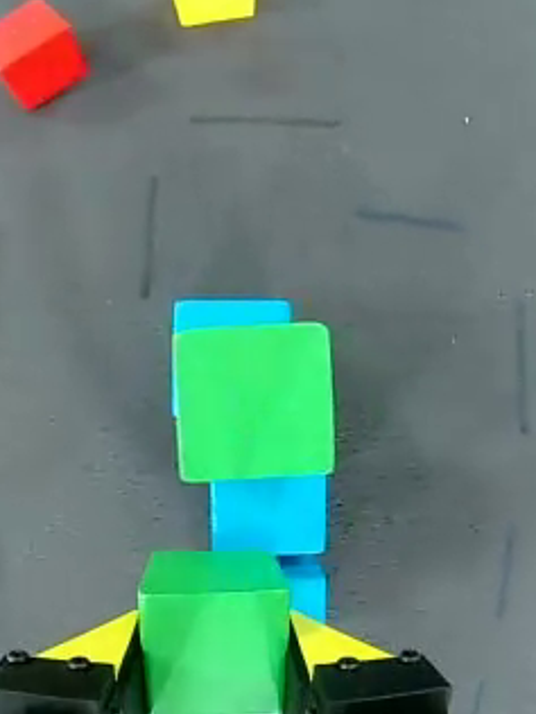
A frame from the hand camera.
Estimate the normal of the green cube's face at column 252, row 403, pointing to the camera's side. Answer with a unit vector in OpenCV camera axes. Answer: (0.02, -0.04, -1.00)
